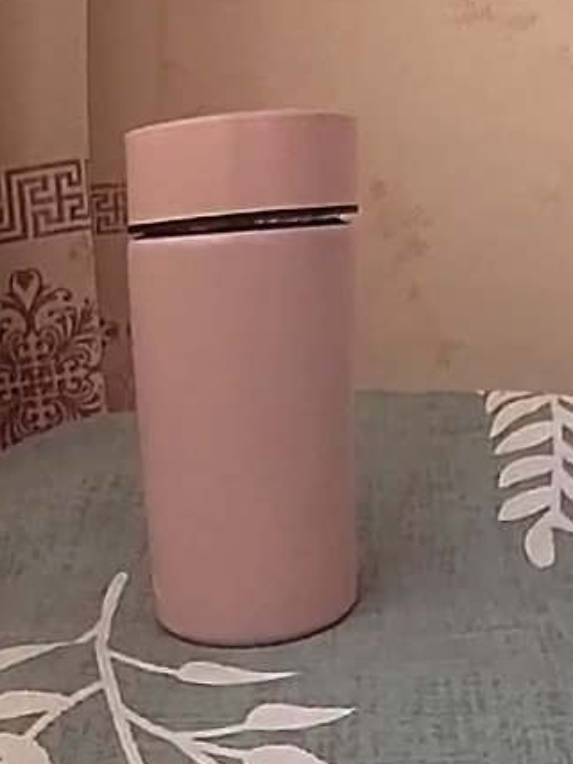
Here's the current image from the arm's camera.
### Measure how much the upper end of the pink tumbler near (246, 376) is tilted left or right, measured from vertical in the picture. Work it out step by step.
Ends: upper (241, 112); lower (262, 645)
Result: 2 degrees left

